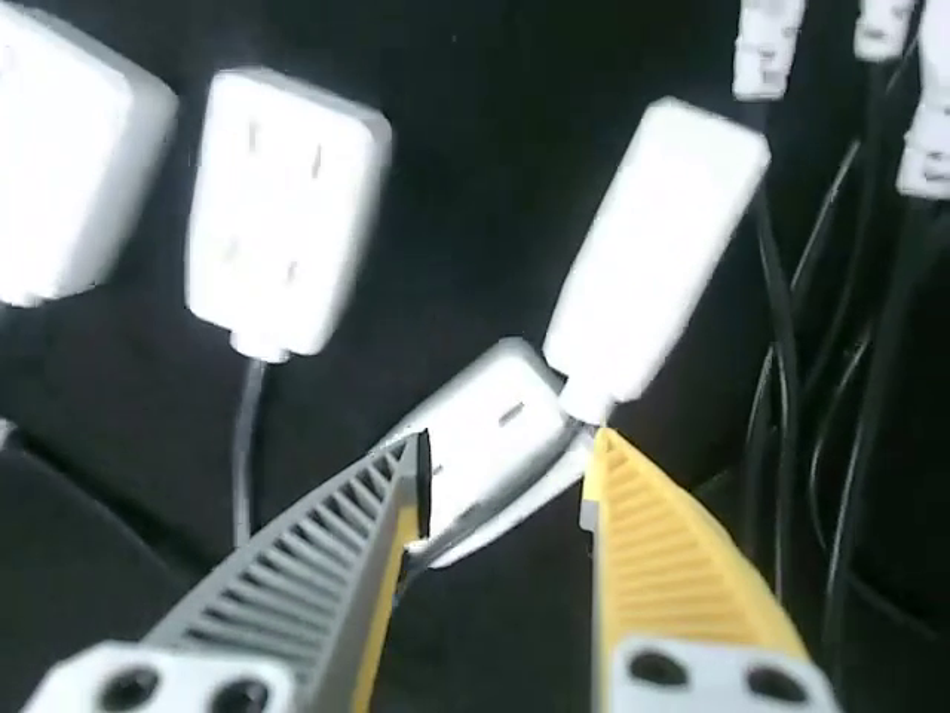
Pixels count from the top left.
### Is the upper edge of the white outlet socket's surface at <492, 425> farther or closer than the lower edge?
Closer

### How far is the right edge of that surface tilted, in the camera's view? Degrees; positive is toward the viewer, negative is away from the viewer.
3

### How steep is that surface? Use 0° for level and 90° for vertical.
1 degree

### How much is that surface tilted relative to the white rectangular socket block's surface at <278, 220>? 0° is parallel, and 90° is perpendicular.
3 degrees

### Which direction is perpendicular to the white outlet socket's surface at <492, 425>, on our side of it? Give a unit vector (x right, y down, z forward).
[-0.07, 0.32, -0.94]

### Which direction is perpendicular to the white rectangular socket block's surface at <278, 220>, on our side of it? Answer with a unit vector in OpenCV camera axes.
[-0.03, 0.36, -0.93]

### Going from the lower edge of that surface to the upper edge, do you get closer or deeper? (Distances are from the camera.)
Closer

